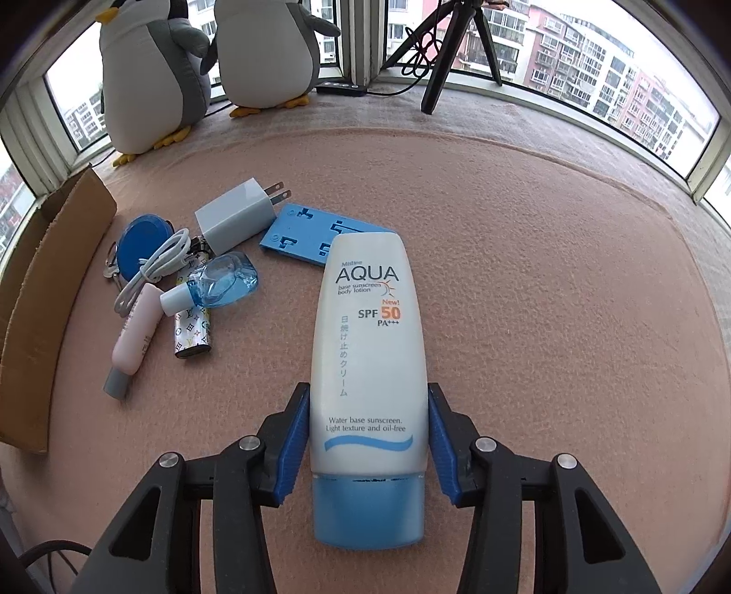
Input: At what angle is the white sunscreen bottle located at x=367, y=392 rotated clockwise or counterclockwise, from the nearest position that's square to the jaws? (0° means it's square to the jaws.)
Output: Clockwise by 1 degree.
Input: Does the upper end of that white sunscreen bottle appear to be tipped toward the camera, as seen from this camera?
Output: No.
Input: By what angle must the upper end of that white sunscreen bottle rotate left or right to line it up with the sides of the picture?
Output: Turn it left by 1 degree.
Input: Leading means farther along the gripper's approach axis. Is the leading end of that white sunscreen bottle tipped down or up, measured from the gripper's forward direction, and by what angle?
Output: Up by 51 degrees.
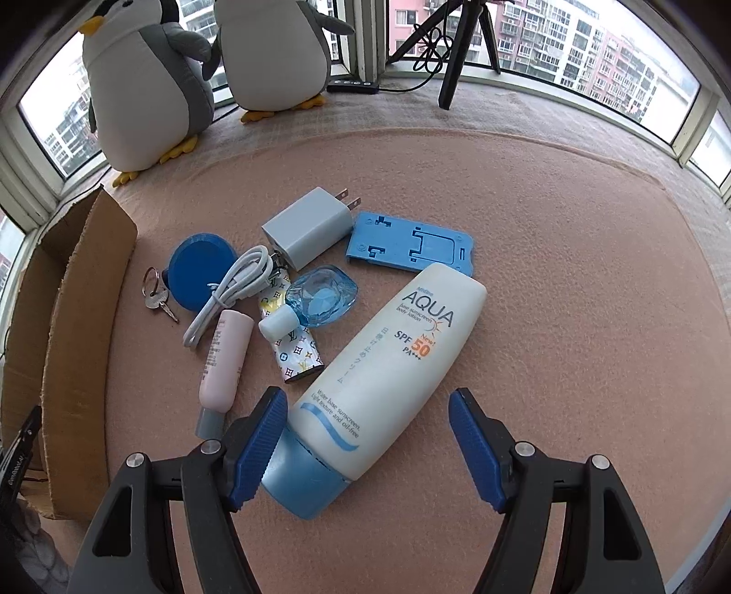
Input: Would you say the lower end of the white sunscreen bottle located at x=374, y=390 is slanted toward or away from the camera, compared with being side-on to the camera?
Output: Toward.
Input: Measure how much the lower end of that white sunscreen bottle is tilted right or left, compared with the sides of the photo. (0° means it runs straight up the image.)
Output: Left by 39 degrees.
